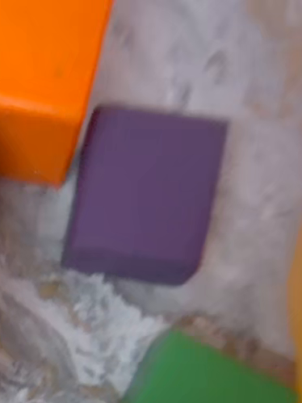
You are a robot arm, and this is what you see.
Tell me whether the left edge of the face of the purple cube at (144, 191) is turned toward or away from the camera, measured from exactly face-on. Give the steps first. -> Normal (right, down, forward): [0.26, -0.35, -0.90]
Result: toward
